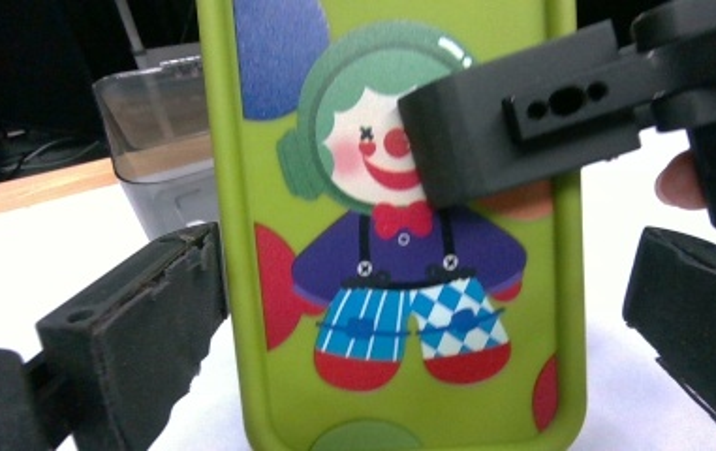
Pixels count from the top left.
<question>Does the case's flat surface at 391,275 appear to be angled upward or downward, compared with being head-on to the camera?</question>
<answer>Downward</answer>
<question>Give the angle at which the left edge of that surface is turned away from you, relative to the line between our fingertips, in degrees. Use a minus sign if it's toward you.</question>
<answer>0</answer>
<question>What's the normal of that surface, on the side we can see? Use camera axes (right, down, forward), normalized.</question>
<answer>x=-0.07, y=0.10, z=-0.99</answer>
